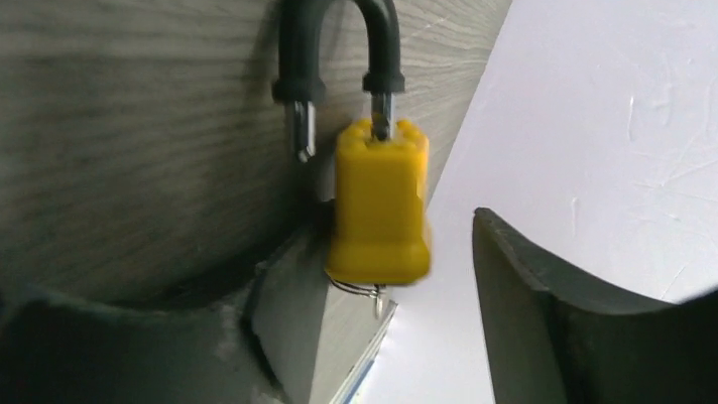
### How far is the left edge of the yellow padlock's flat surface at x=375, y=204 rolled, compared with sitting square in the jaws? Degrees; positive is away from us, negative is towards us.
-1

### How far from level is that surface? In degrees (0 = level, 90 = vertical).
72 degrees

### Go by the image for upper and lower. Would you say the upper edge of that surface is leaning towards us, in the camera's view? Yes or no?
yes

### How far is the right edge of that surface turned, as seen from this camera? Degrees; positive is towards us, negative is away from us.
3

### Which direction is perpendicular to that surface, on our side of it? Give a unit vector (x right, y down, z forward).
x=-0.08, y=0.24, z=-0.97

